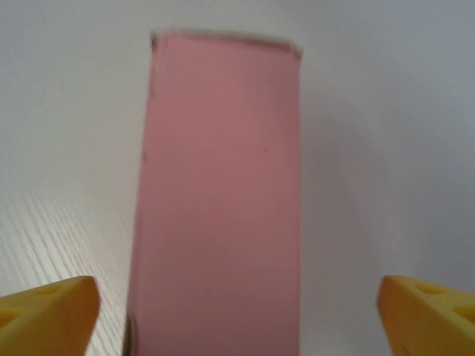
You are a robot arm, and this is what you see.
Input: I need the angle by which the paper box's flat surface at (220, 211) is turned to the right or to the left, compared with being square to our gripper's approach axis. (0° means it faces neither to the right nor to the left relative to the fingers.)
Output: 6° right
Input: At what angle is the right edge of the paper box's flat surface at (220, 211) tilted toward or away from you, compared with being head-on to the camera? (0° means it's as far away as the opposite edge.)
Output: 1° away
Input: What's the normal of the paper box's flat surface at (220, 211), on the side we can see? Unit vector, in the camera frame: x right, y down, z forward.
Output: (0.07, -0.19, -0.98)
